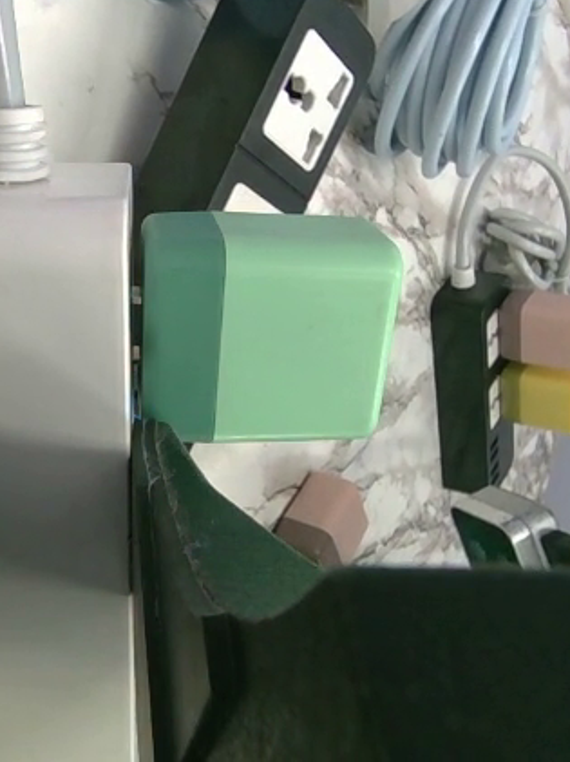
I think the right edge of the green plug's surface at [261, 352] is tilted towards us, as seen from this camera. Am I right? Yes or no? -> No
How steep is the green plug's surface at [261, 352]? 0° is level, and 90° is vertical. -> 46 degrees
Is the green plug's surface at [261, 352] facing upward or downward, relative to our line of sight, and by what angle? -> Down by 24 degrees
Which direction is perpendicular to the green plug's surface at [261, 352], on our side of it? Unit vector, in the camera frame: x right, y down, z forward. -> [0.21, 0.43, -0.88]
